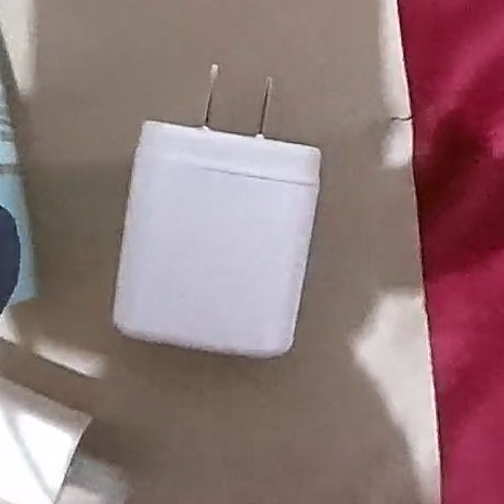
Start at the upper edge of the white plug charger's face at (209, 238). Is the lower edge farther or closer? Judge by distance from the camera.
Farther
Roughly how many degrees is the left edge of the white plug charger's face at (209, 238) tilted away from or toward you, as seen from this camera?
Away by 4 deg
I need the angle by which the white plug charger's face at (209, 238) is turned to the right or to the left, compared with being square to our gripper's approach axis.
Right by 3 deg
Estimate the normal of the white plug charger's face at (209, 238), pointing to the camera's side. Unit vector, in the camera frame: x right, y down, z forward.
(0.00, 0.16, -0.99)
